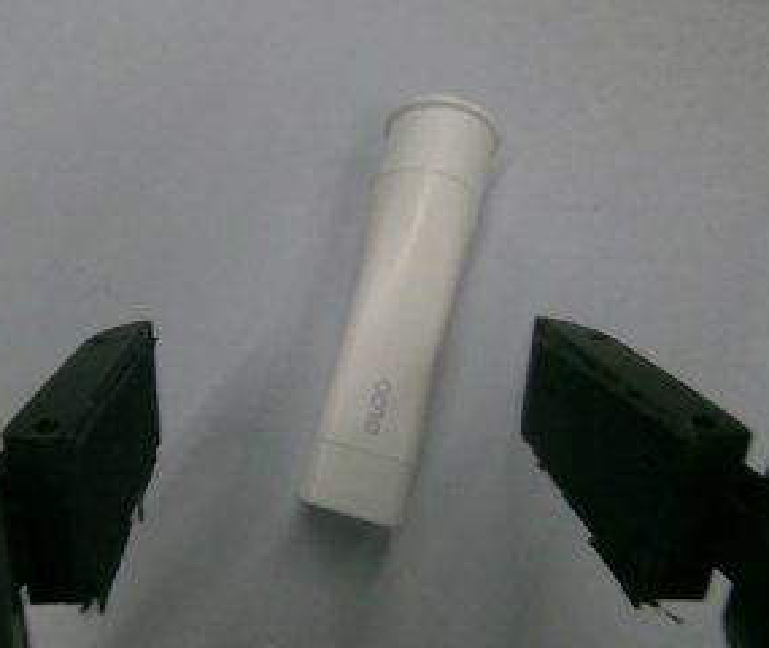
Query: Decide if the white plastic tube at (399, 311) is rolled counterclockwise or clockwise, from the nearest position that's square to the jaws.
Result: Clockwise.
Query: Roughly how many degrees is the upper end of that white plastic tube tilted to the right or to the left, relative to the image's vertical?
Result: To the right by 14 degrees.
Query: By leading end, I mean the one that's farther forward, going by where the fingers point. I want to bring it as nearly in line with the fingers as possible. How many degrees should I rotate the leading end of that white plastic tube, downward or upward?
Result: Turn it downward by 57 degrees.
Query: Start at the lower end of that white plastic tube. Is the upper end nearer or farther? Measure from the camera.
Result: Farther.
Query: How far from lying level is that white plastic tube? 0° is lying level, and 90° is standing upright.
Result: 2 degrees.
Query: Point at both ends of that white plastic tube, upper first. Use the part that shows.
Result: (452, 98) and (349, 514)
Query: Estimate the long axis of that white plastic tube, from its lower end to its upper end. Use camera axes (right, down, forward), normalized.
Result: [0.23, -0.92, 0.31]
